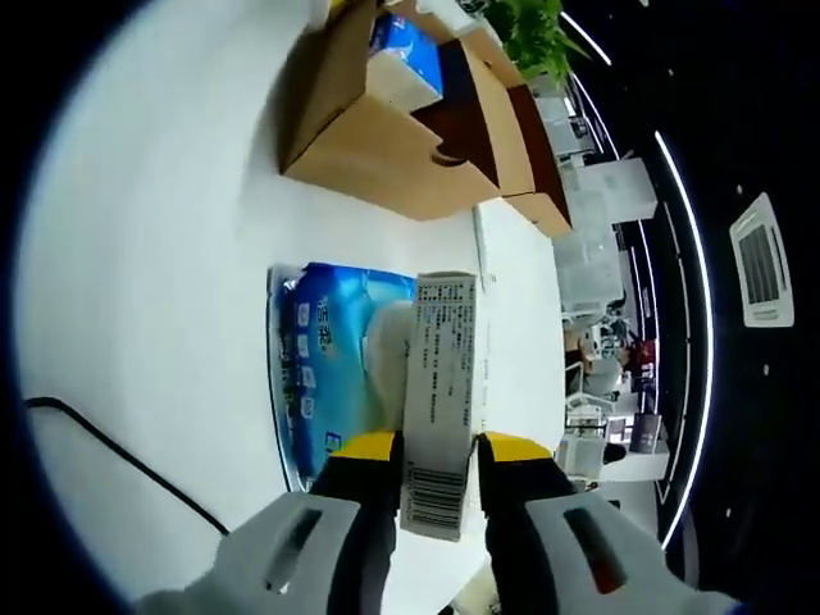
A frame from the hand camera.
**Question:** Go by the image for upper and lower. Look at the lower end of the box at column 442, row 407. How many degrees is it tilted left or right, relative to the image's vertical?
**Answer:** 5 degrees left

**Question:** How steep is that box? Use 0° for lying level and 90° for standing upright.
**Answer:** 1 degree

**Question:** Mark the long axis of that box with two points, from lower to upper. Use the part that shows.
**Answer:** column 429, row 538 and column 451, row 273

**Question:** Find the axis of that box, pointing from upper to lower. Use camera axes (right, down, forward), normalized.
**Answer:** [-0.09, 0.97, -0.23]

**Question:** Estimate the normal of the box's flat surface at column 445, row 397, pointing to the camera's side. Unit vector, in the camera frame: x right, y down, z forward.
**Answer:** [-0.15, -0.24, -0.96]

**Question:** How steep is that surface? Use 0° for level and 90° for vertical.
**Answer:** 56 degrees

